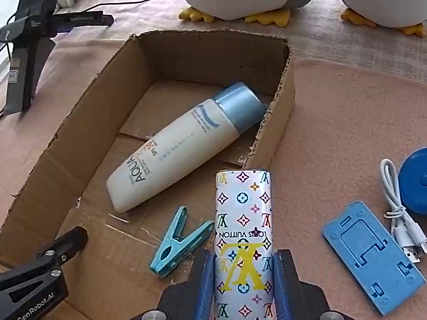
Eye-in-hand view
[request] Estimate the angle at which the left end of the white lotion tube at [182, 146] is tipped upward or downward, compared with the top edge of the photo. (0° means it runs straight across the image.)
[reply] Downward by 35°.
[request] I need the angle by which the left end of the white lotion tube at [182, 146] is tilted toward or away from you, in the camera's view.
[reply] Away from me by 4°.
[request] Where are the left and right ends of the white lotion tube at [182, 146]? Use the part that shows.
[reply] [108, 201] and [258, 95]
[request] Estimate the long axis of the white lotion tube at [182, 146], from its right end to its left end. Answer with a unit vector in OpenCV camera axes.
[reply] (-0.82, 0.57, 0.01)
